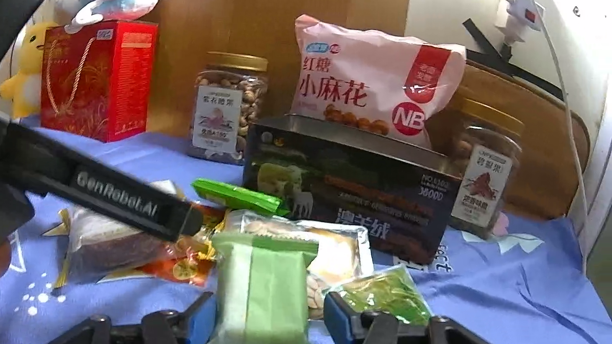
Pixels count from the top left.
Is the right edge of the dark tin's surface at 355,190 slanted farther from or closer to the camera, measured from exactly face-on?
Closer.
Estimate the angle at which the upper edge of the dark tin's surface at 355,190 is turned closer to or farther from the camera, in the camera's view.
16 degrees closer.
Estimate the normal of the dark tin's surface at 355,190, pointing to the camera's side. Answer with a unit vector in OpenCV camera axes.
[-0.31, 0.22, -0.93]
